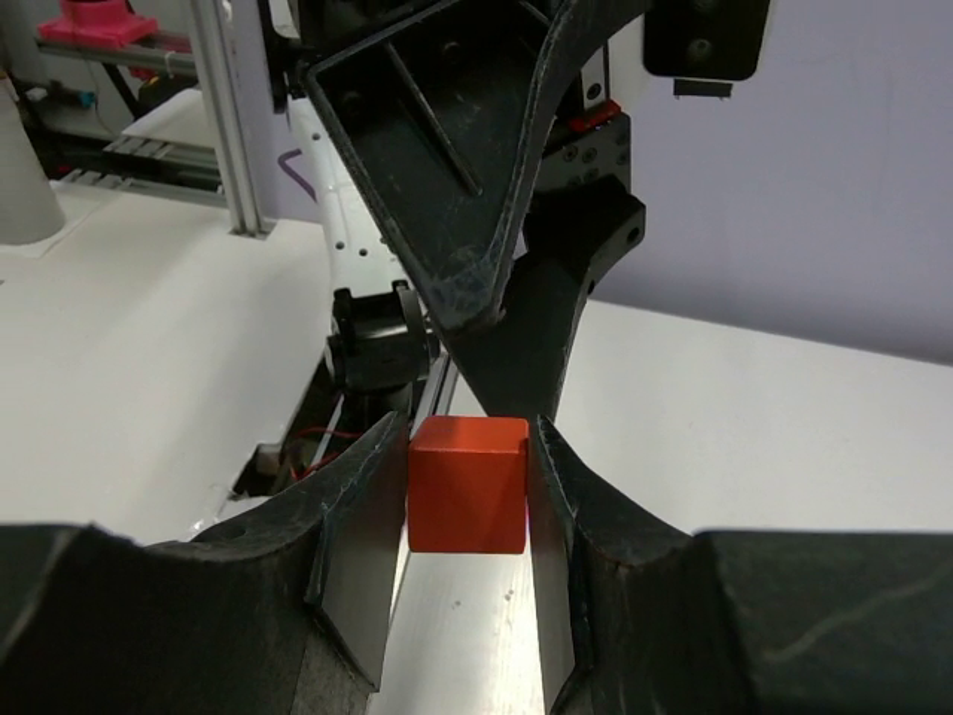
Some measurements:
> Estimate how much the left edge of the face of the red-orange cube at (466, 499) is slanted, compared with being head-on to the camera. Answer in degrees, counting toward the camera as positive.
-4
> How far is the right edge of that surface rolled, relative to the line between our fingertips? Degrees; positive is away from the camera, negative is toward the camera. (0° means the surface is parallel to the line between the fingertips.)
-1
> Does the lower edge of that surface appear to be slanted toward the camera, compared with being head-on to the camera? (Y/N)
N
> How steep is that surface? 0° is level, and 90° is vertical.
61°
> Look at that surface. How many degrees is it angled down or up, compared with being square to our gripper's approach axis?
35° up
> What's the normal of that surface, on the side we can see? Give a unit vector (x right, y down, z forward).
x=-0.05, y=0.27, z=-0.96
